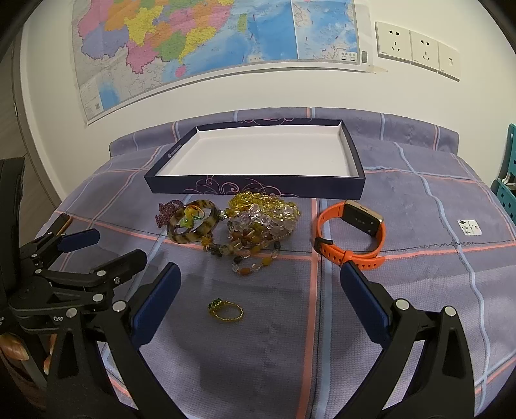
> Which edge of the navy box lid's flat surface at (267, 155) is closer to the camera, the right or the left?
the right edge
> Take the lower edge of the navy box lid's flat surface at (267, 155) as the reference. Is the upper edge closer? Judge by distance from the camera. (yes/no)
no
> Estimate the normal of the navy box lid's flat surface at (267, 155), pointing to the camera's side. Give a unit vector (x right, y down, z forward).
x=-0.14, y=-0.70, z=-0.70
